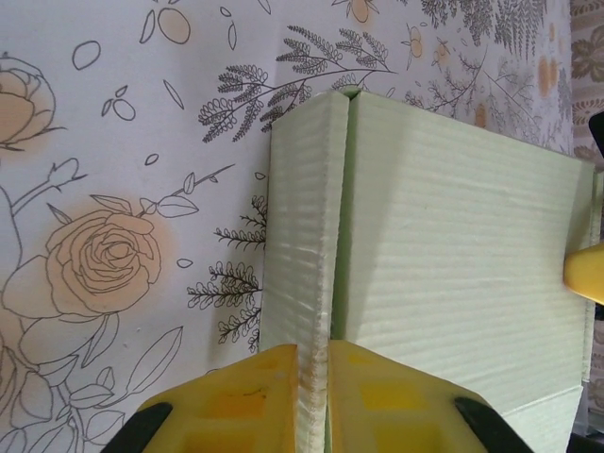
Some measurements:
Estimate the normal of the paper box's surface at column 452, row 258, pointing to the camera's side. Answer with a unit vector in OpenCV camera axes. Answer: x=0.50, y=0.07, z=-0.87
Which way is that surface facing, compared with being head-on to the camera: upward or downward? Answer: downward
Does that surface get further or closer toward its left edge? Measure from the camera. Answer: closer
